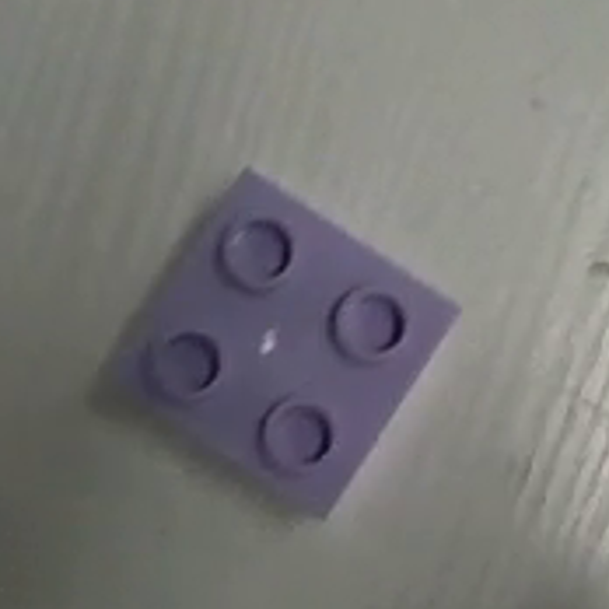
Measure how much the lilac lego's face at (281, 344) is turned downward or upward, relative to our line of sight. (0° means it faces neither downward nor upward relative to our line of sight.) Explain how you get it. Normal (right, down, forward): (0.01, -0.08, -1.00)
Result: up by 3°
